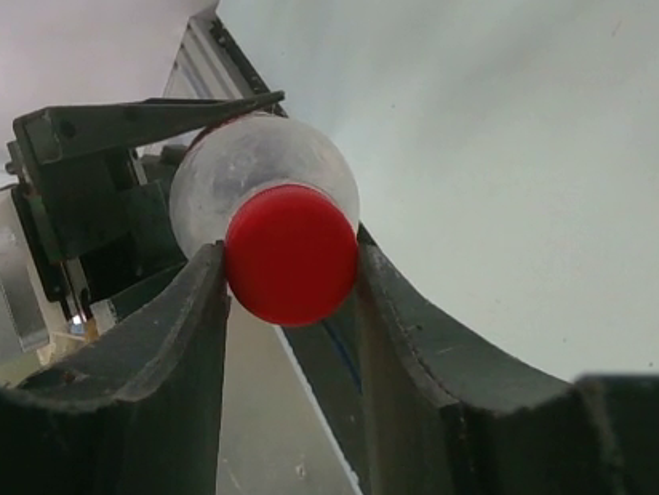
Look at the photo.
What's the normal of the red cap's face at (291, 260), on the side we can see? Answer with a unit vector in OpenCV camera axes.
[0.10, 0.12, -0.99]
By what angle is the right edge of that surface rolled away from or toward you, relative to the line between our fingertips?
away by 3°
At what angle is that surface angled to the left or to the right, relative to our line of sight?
right by 2°
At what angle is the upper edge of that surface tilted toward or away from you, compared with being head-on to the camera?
toward by 8°
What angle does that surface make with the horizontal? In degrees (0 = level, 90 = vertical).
58°
